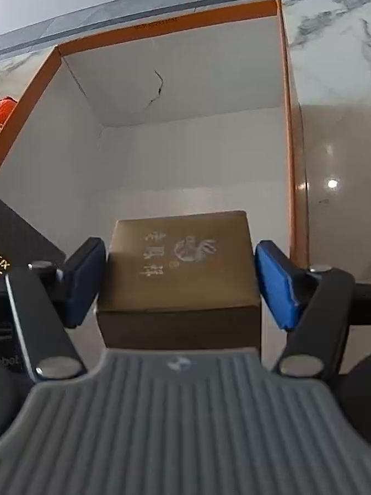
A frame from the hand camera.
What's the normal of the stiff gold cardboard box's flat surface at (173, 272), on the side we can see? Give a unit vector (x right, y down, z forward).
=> (-0.09, -0.61, -0.78)
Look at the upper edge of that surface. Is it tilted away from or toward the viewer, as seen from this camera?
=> Away from the viewer.
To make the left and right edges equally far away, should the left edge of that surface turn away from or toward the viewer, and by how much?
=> Turn it toward the viewer by 8 degrees.
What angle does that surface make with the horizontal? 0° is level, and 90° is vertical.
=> 13 degrees.
